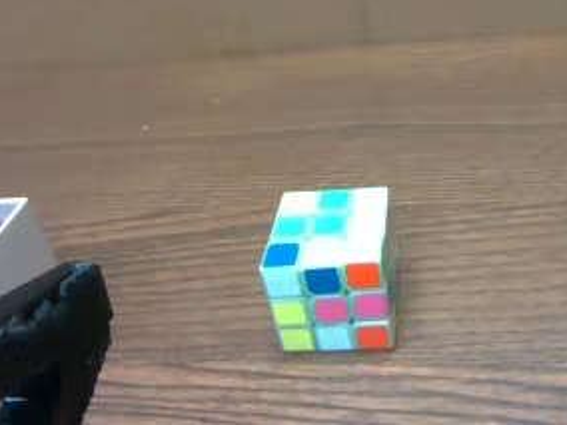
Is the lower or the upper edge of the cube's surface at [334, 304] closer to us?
Upper.
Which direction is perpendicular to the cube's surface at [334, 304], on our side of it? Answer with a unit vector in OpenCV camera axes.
[-0.17, 0.60, -0.78]
